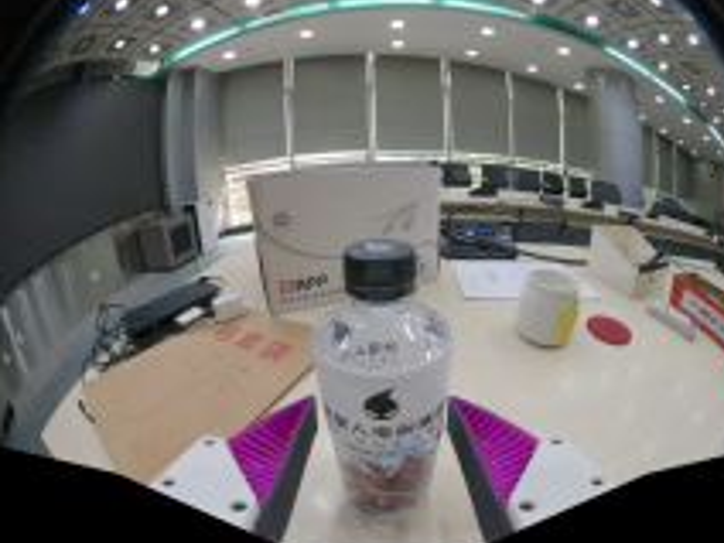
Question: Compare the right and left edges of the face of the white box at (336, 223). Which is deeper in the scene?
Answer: The right edge.

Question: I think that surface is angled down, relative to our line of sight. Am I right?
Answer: Yep.

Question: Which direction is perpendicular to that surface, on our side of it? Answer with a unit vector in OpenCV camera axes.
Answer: x=0.33, y=0.33, z=-0.88

